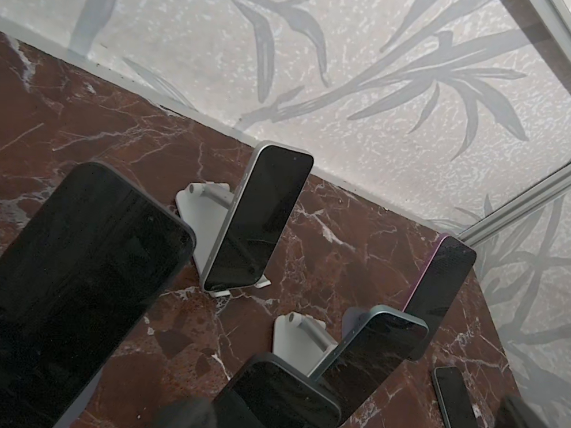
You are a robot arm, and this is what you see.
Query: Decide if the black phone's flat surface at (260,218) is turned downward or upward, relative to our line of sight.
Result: Down
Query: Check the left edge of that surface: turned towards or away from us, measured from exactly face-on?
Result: Towards
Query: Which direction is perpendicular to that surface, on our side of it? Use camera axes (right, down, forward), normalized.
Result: [0.58, 0.53, -0.61]
